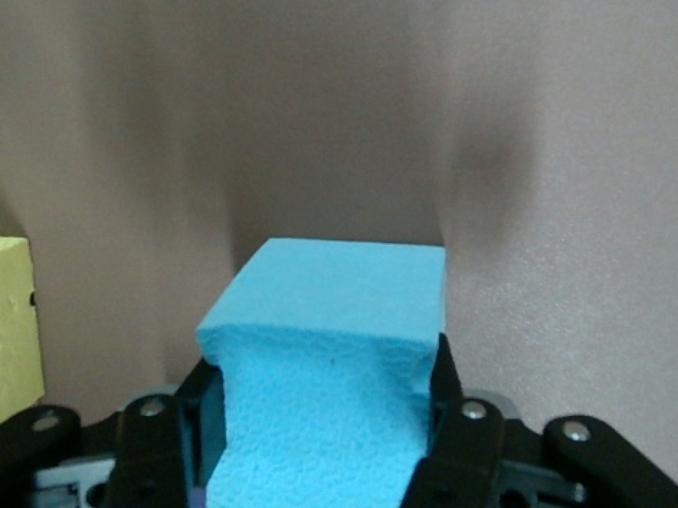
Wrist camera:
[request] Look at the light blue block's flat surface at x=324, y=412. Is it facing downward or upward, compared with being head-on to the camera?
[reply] down
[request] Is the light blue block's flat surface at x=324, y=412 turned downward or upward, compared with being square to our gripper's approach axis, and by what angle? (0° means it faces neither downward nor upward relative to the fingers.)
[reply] down by 4°
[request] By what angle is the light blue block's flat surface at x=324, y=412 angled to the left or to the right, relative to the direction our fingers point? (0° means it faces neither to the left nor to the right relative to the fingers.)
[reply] left by 8°
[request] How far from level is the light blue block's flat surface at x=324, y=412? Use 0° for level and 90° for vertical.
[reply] 2°
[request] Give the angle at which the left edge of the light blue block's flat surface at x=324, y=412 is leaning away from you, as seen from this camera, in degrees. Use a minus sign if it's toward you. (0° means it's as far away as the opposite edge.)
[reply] 15
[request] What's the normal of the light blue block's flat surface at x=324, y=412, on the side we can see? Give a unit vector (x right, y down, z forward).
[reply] (-0.20, 0.31, -0.93)
